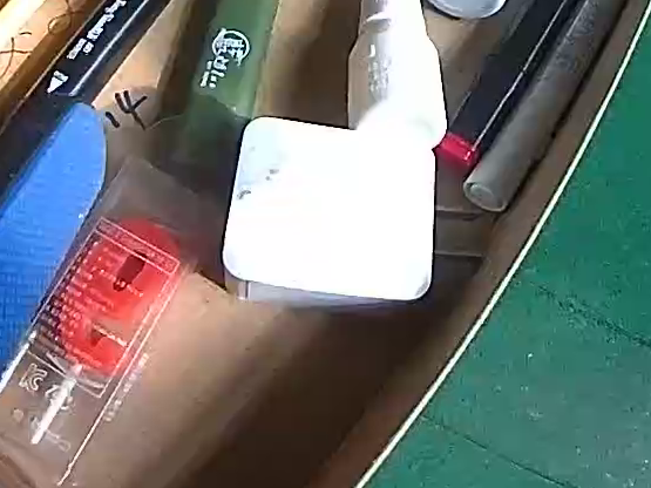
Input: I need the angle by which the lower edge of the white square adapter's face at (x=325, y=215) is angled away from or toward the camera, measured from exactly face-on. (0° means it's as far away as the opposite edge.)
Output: toward by 20 degrees
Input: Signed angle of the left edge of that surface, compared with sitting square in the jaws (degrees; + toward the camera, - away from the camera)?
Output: 10
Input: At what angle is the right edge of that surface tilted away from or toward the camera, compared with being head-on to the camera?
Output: away by 5 degrees
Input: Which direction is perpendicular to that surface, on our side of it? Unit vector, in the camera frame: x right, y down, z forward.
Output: [0.09, -0.30, -0.95]
